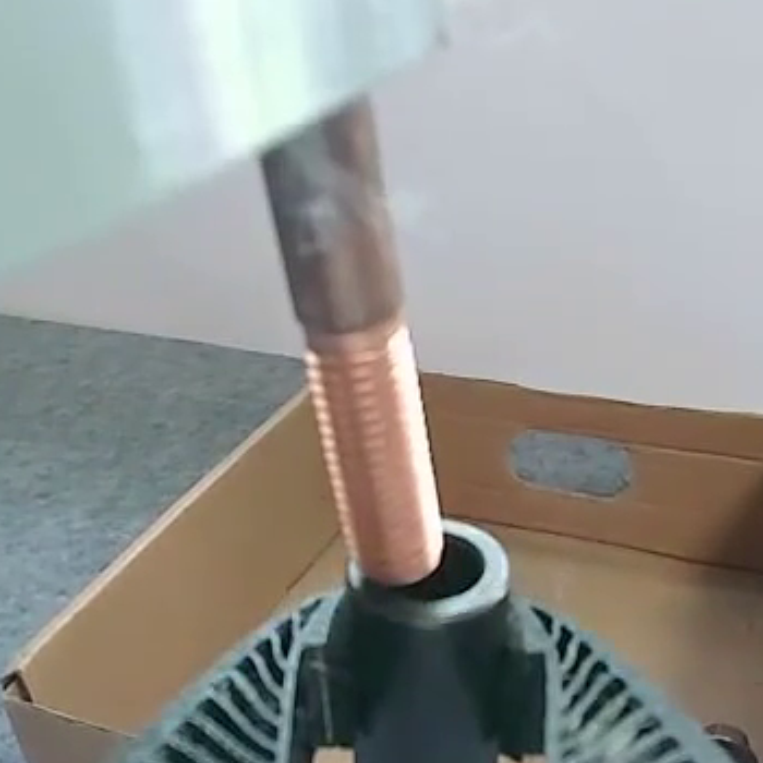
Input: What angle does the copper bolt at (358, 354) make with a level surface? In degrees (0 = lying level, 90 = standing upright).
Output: 86°
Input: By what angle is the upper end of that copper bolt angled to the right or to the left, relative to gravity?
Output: Left by 4°
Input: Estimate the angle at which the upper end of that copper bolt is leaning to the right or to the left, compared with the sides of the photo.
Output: Left by 11°
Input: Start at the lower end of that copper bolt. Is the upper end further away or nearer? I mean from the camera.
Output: Nearer
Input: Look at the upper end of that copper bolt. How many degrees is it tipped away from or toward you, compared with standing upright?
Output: 0°
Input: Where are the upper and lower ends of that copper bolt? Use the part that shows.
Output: (309, 109) and (404, 584)
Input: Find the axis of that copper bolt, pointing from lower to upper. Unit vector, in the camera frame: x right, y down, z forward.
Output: x=-0.16, y=-0.89, z=-0.43
